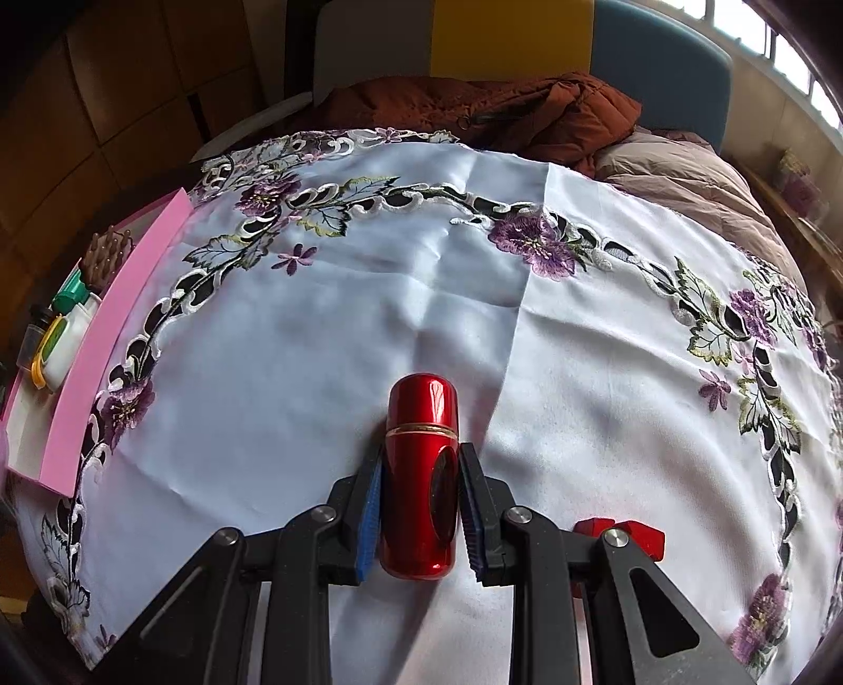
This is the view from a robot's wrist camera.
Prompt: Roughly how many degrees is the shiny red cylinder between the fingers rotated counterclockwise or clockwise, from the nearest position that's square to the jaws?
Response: 4° clockwise

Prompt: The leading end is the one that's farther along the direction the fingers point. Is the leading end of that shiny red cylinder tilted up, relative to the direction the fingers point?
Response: yes

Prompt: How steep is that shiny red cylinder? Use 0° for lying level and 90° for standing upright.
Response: 6°

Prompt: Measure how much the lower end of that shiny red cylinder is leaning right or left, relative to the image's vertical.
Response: 3° left

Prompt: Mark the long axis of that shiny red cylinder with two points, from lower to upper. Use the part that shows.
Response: (413, 579) and (424, 373)

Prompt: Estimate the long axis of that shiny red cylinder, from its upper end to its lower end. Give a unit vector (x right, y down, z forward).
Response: [-0.05, 0.88, -0.48]

